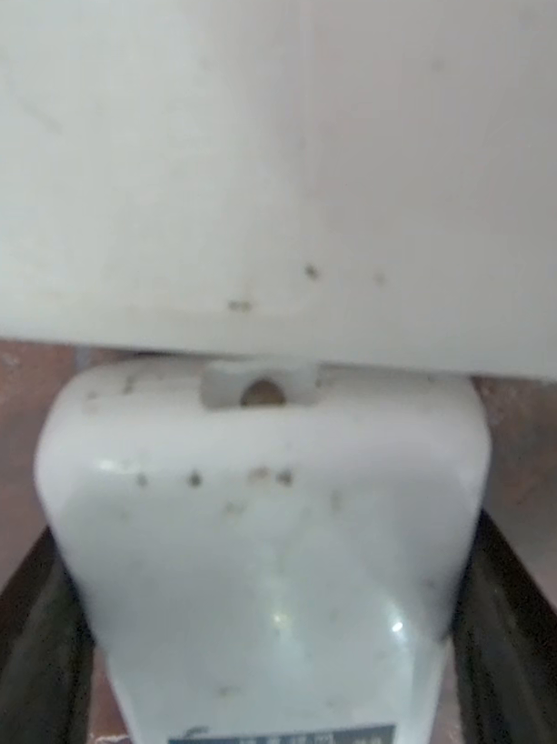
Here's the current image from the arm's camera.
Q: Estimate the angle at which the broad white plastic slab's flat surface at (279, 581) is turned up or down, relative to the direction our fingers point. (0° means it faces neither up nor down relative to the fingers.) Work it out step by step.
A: Normal (right, down, forward): [-0.02, 0.69, -0.72]
Fingers: [-0.01, -0.66, 0.75]
Result: 2° down.
